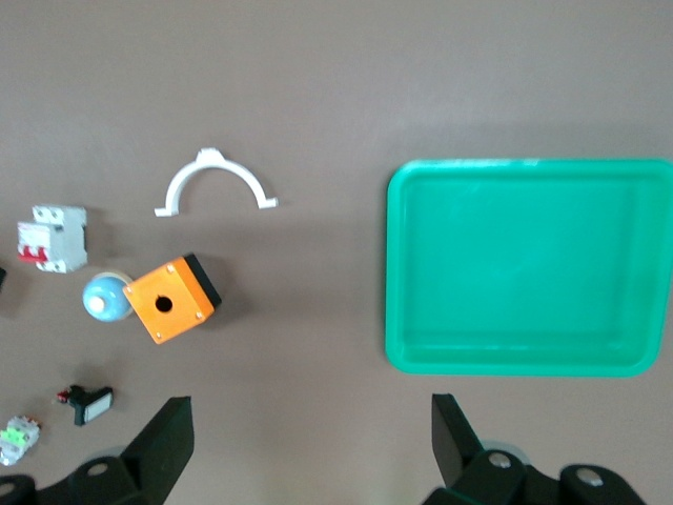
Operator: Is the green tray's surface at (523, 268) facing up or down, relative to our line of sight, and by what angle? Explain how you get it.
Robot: Normal (right, down, forward): [-0.07, 0.20, -0.98]
Result: Down by 15 deg.
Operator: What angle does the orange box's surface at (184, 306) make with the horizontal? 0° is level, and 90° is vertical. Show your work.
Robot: Normal (right, down, forward): [-0.07, 0.19, -0.98]
Up: [-0.06, 0.20, -0.98]
Result: 1 deg.
